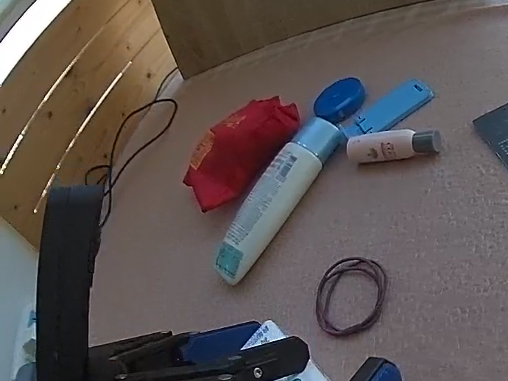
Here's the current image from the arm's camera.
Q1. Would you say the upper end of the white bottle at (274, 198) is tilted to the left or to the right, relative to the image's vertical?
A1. To the right.

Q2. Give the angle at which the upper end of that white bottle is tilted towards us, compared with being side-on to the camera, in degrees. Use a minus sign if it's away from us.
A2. -7

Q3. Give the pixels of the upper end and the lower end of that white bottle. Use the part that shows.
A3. (331, 121) and (224, 279)

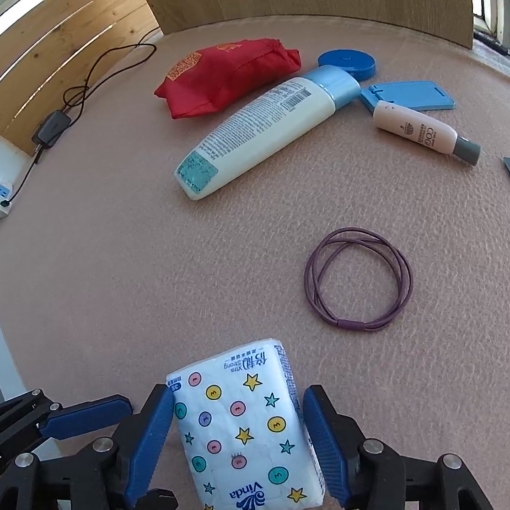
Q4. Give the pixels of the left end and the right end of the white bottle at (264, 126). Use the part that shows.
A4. (182, 189) and (353, 75)

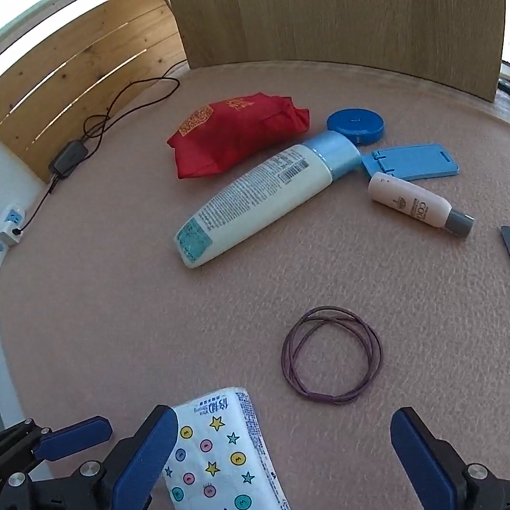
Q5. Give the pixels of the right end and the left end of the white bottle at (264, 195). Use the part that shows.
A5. (354, 144) and (179, 256)

